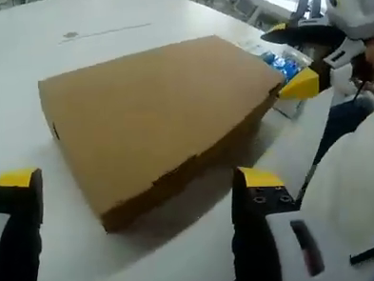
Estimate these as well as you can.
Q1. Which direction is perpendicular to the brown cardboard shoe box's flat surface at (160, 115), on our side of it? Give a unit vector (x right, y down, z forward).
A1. [0.23, -0.60, -0.77]

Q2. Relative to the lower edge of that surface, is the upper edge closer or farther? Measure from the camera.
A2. farther

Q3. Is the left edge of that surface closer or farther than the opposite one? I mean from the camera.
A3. closer

